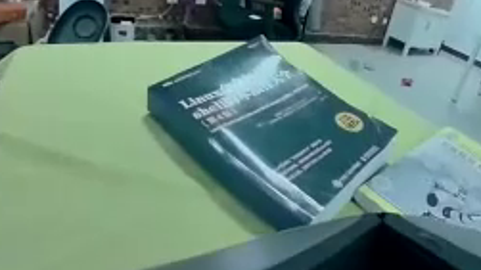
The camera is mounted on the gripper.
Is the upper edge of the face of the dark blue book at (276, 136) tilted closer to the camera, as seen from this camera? no
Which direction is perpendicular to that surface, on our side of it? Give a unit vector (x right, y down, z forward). (0.02, -0.70, -0.71)
